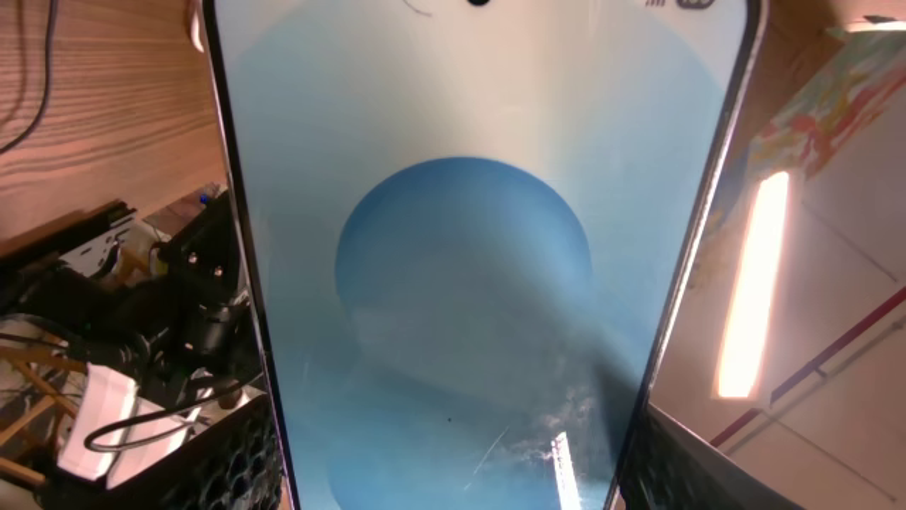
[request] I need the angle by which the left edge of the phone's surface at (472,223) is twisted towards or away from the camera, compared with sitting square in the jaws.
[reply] 1° away
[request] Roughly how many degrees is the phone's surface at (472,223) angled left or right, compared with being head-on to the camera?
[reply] 0°
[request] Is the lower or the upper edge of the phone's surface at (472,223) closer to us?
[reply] upper
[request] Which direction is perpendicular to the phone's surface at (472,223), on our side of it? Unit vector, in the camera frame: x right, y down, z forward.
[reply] [-0.03, 0.42, -0.91]
